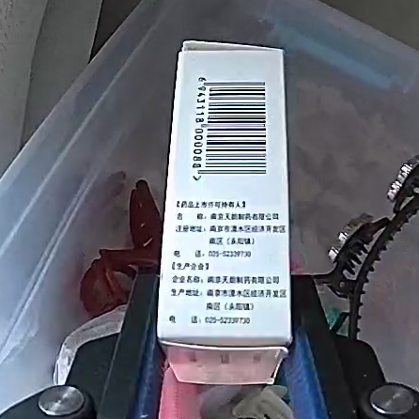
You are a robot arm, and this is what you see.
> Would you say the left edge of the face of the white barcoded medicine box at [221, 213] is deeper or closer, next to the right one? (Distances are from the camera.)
deeper
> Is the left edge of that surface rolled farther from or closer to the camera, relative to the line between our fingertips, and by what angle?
9° farther
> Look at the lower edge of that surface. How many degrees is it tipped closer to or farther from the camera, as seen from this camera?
27° closer
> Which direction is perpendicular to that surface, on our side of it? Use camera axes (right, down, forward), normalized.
(-0.15, -0.45, -0.88)
